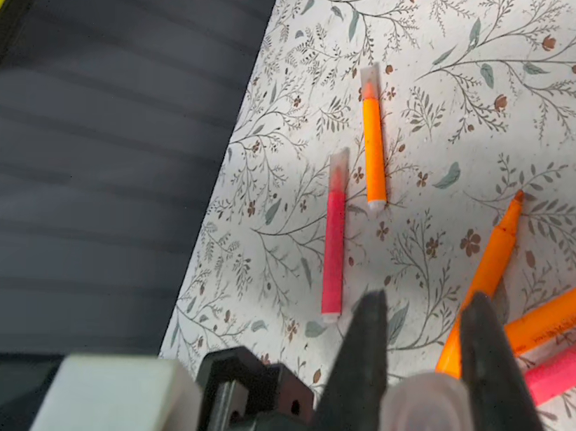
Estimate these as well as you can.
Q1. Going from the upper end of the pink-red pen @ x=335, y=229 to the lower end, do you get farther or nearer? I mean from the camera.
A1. nearer

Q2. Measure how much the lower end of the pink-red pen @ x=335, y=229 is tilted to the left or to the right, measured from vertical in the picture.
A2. left by 3°

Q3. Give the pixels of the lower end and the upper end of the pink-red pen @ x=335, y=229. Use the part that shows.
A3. x=330, y=320 and x=340, y=147

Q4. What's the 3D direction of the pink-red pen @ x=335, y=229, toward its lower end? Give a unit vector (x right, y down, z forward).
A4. x=-0.07, y=0.96, z=-0.27

